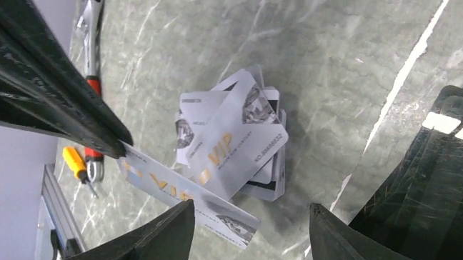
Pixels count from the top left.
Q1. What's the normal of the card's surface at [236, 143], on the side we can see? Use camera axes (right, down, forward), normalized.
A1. [-0.75, -0.06, -0.66]

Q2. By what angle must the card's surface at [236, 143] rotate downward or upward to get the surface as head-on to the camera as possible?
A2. Turn it 2° down.

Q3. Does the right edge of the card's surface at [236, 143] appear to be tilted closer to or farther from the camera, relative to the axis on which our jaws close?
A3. Closer.

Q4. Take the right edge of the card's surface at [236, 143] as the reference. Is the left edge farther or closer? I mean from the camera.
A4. Farther.

